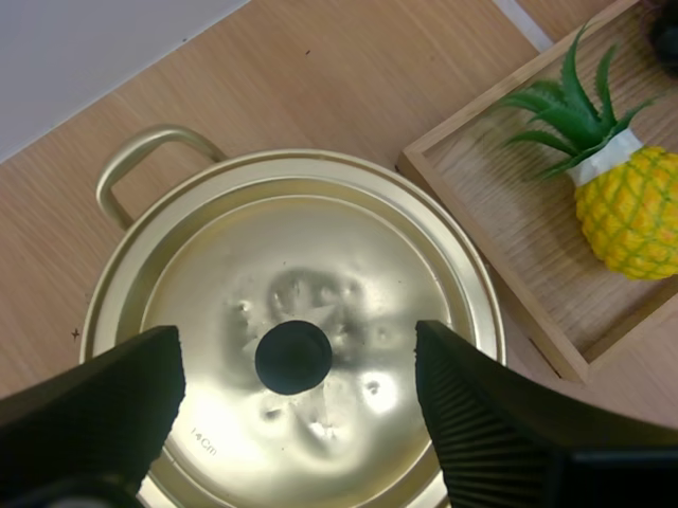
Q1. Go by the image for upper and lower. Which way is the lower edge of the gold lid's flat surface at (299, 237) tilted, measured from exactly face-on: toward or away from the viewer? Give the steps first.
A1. Normal (right, down, forward): (0.01, -0.18, -0.98)
Result: Toward.

